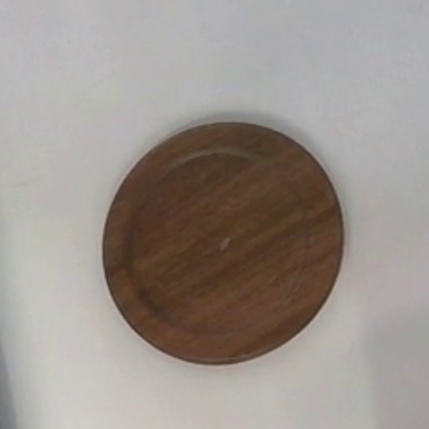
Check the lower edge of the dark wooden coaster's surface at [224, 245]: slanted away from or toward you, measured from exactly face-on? toward
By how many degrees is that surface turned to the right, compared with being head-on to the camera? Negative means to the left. -9
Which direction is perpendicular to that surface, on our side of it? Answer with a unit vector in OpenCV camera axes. x=-0.17, y=-0.19, z=-0.97
